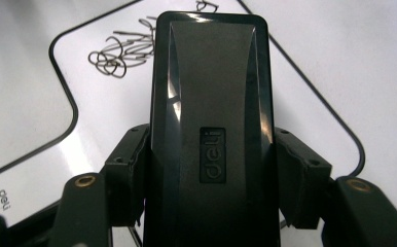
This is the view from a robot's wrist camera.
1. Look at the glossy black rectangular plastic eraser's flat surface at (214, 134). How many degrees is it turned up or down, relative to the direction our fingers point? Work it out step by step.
Normal (right, down, forward): [0.05, -0.16, -0.99]
Fingers: [-0.07, -0.31, 0.95]
Result: Up by 27 degrees
